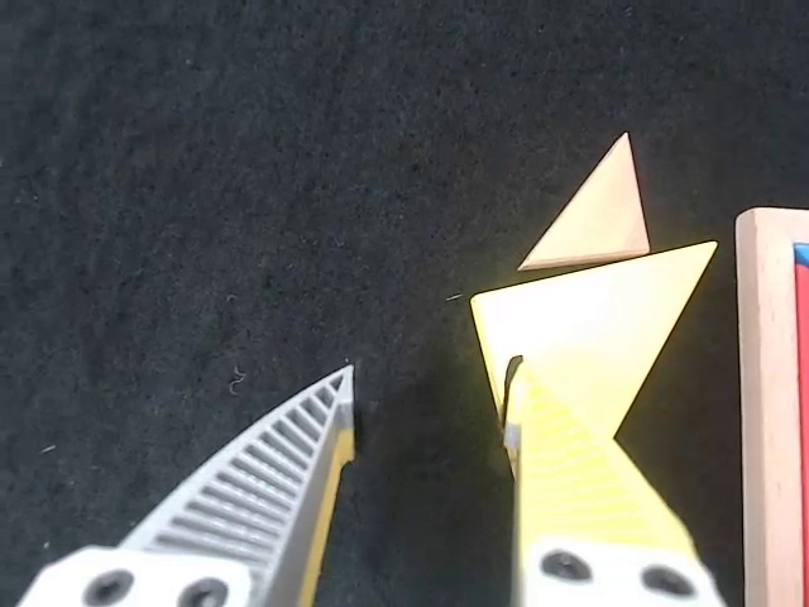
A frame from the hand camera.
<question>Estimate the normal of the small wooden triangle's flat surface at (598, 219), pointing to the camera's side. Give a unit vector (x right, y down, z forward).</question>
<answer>[0.08, -0.14, -0.99]</answer>
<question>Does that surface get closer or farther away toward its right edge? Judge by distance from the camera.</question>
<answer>farther away</answer>
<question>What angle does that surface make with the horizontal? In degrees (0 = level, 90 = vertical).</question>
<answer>1°</answer>
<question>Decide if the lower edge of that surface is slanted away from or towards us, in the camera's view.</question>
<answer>towards</answer>
